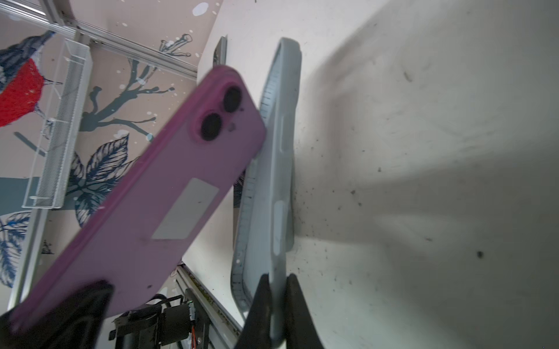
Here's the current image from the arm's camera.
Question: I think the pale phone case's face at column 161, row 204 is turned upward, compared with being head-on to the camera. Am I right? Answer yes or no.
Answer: No

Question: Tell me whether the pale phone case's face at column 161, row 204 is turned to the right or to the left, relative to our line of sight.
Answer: Right

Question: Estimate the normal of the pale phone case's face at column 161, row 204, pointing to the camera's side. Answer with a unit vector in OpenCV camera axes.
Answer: [0.76, 0.49, -0.43]

